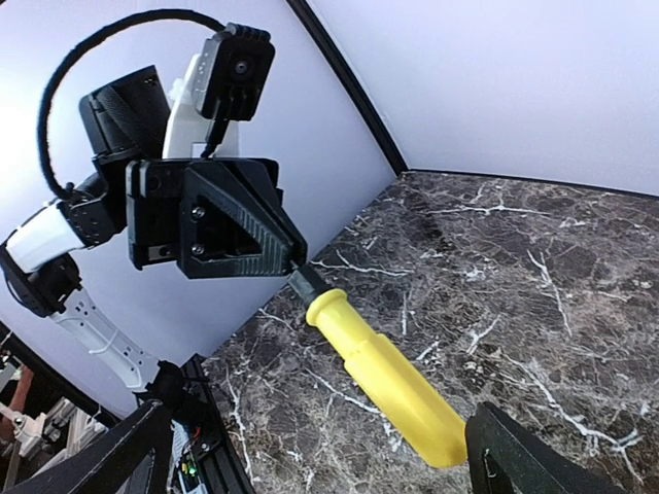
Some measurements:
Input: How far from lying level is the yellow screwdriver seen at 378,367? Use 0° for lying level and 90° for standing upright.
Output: 30 degrees
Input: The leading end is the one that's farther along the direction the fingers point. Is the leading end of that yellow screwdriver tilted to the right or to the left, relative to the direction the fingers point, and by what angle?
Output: To the left by 38 degrees
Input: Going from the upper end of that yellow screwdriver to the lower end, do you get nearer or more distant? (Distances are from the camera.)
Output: Nearer
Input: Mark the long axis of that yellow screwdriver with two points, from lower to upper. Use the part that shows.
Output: 463,462 and 296,270
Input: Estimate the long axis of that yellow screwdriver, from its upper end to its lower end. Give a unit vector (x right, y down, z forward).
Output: x=0.59, y=0.62, z=-0.52
